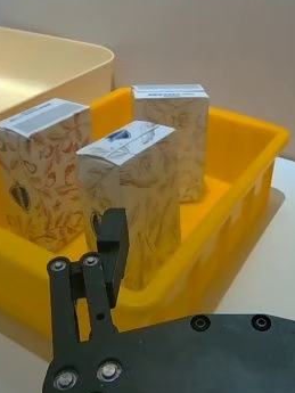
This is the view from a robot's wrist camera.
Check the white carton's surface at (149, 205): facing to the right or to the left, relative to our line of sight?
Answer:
Right
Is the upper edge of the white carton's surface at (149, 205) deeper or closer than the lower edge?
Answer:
Closer
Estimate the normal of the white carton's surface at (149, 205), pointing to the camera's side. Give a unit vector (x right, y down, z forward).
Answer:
x=0.81, y=0.25, z=-0.53
